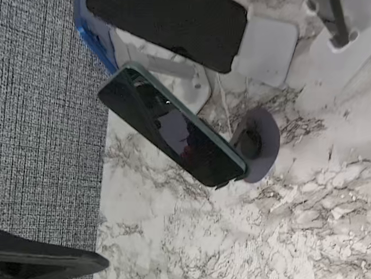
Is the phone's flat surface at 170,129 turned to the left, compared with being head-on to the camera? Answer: Yes.
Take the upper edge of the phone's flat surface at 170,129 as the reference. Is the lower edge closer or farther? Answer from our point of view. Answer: Farther.
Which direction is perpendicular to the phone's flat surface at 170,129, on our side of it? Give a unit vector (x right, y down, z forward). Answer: (-0.37, 0.71, -0.59)
